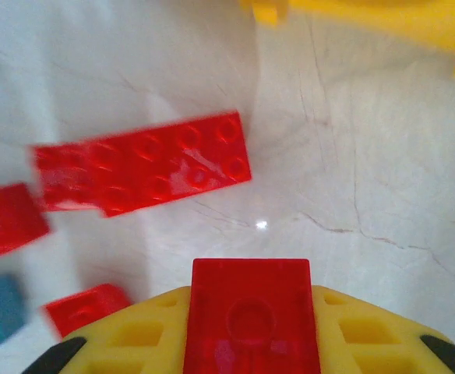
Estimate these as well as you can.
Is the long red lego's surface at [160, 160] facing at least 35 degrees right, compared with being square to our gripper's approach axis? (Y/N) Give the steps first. Normal (right, down, forward): (0.23, 0.11, -0.97)
Fingers: (0.06, -0.44, 0.90)
Result: N
